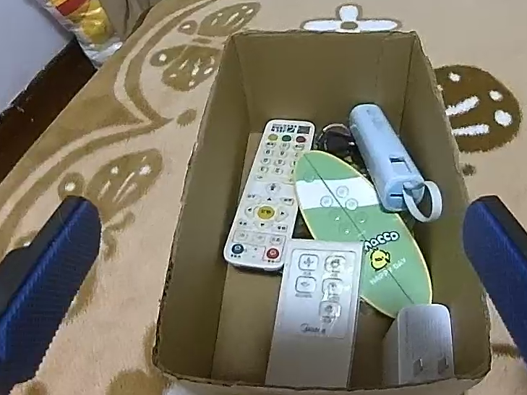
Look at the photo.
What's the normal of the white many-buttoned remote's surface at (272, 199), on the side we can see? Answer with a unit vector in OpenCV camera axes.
[-0.11, -0.65, -0.75]
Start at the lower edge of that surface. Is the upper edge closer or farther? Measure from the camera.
farther
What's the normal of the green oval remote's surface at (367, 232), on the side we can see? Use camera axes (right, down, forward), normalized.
[-0.24, -0.43, -0.87]
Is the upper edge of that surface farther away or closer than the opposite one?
farther away
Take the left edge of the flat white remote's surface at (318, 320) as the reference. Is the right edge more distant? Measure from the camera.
nope
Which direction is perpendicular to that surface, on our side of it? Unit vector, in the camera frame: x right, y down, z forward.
[-0.26, -0.37, -0.89]
